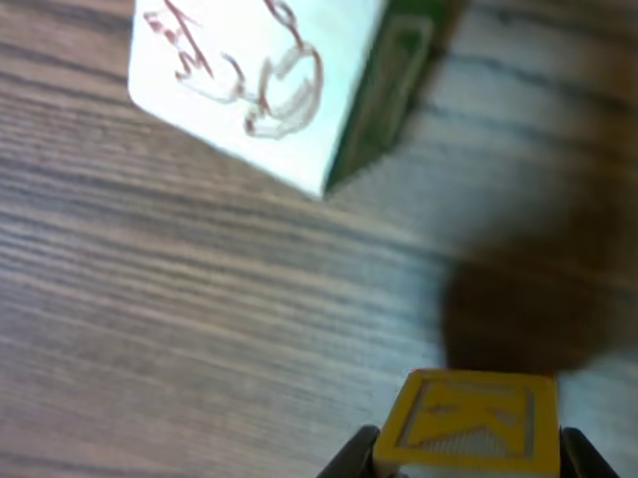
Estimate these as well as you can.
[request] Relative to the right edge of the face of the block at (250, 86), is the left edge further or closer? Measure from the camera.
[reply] Further
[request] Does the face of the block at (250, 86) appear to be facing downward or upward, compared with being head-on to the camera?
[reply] Down
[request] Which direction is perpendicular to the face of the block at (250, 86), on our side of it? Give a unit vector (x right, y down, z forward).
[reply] x=-0.40, y=0.40, z=-0.82
